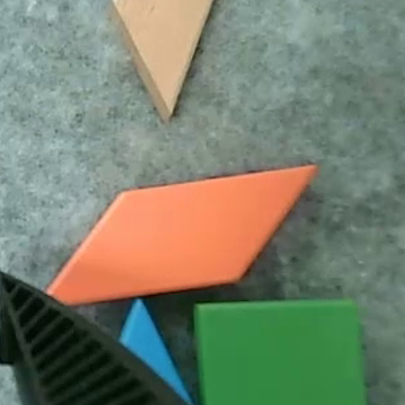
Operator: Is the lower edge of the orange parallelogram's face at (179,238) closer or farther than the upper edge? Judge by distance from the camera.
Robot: closer
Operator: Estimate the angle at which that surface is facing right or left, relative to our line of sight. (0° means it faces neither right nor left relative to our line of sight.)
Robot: right by 8°
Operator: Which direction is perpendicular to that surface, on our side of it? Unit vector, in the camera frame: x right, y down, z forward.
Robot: x=0.17, y=-0.32, z=-0.93
